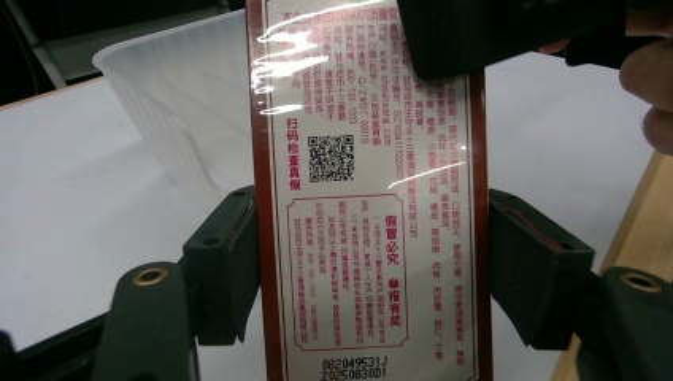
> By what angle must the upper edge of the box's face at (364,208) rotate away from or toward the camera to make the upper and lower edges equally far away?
Turn it 7 deg away from the camera.
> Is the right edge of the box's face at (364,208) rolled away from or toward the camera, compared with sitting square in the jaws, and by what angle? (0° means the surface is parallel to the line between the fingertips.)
0 deg.
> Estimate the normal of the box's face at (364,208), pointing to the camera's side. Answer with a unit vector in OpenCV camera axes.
[0.00, 0.07, -1.00]
